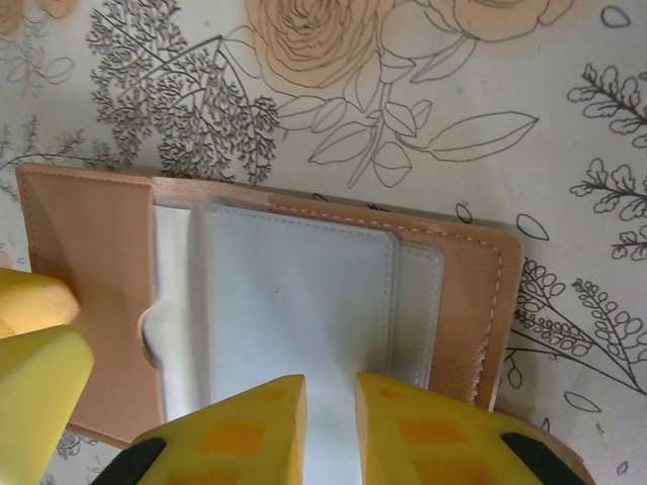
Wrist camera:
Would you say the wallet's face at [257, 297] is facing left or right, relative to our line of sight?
Left.

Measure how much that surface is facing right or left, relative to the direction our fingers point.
27° left.

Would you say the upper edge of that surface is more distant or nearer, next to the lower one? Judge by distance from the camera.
Nearer.

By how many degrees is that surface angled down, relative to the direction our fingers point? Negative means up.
-14

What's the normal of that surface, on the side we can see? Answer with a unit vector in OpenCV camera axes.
[-0.44, 0.18, -0.88]

